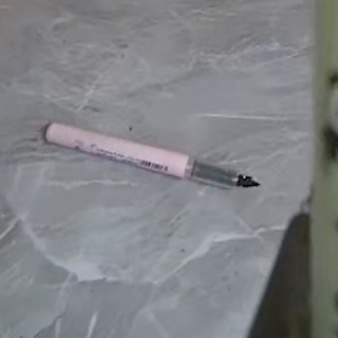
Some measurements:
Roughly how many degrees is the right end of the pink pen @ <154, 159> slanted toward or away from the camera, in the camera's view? 0 degrees
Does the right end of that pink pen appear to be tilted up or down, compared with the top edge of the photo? down
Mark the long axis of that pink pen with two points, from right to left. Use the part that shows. <257, 186> and <45, 130>
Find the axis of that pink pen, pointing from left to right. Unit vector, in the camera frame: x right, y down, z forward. (0.96, 0.27, 0.02)
